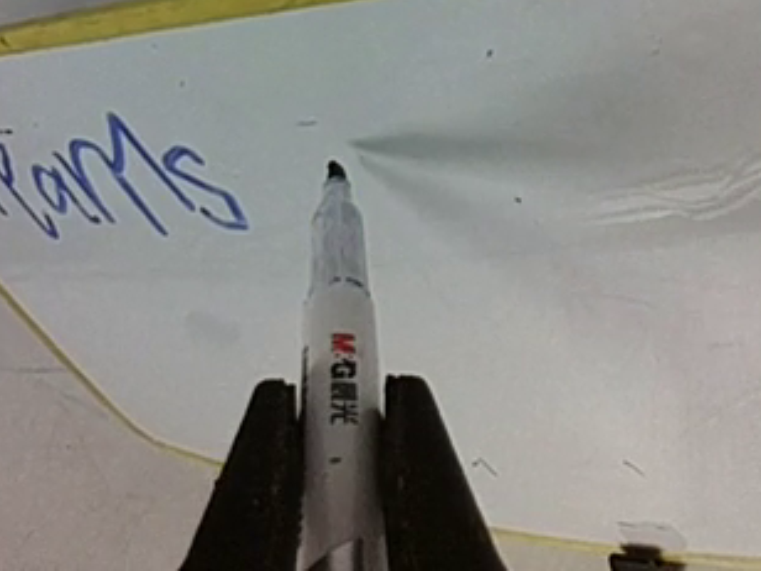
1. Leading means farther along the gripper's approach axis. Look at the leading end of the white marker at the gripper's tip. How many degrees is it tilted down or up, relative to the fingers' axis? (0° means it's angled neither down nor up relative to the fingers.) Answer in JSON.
{"direction": "down", "degrees": 12}
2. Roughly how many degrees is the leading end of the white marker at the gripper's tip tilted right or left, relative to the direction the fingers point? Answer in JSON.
{"direction": "left", "degrees": 1}
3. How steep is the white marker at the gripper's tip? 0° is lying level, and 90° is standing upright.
29 degrees
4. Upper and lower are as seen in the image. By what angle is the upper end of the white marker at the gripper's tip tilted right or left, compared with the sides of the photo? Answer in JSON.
{"direction": "left", "degrees": 1}
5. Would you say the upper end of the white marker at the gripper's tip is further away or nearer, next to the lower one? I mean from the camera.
Further away
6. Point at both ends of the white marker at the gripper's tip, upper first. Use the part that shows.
(338, 161) and (345, 570)
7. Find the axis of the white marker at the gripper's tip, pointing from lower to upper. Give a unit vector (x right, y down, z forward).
x=-0.05, y=-0.56, z=0.82
